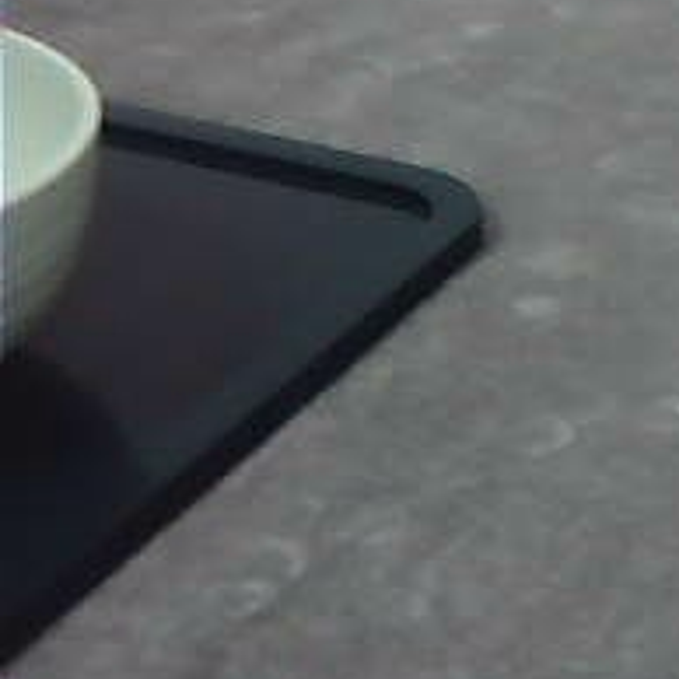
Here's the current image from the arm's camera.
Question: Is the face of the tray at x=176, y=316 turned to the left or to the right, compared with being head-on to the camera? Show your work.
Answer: Normal (right, down, forward): [-0.08, -0.85, -0.52]
Result: left

